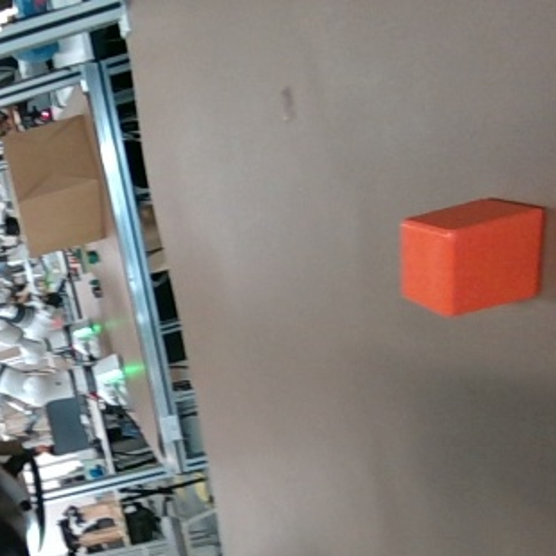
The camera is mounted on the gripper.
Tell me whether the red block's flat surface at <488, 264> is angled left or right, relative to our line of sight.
Right
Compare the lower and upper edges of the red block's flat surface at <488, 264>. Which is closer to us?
Upper
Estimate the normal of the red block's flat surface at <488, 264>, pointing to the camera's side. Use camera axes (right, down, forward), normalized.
(0.34, 0.23, -0.91)
